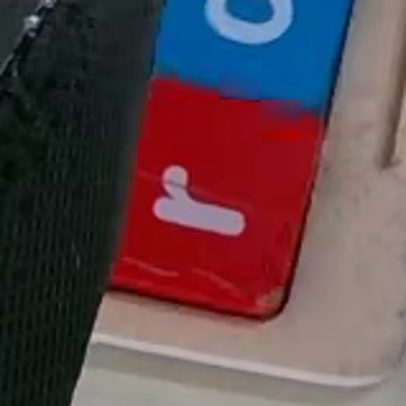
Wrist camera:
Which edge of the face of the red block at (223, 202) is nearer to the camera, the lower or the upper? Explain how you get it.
Normal (right, down, forward): x=-0.05, y=-0.25, z=-0.97
Result: the lower edge

